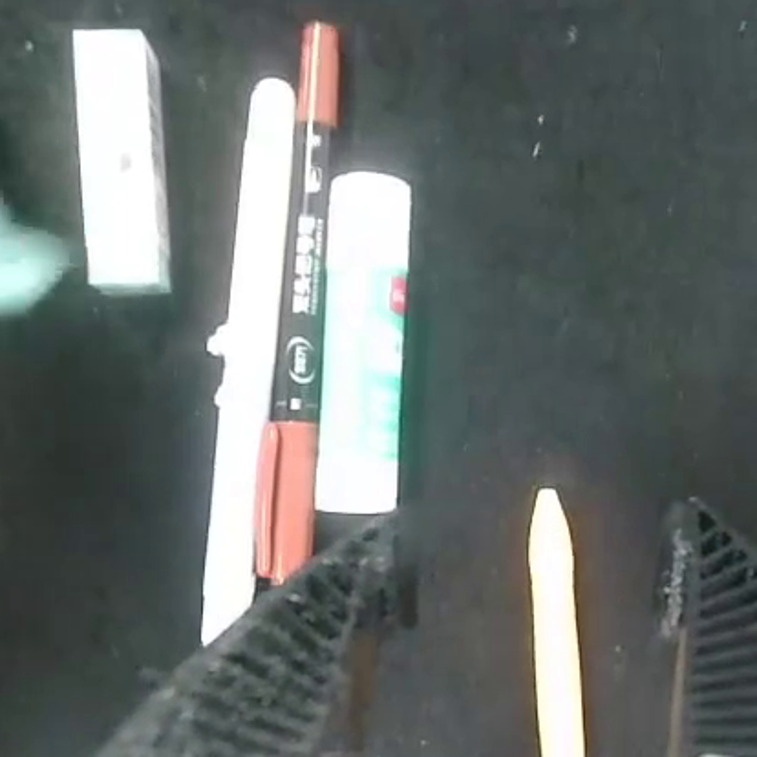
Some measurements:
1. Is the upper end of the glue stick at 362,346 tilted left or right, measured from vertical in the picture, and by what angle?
3 degrees right
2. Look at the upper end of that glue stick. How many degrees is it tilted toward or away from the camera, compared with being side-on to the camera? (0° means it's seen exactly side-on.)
9 degrees away
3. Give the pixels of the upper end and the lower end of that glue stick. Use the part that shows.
371,172 and 354,513
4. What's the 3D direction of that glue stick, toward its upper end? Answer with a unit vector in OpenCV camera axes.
[0.05, -0.99, 0.11]
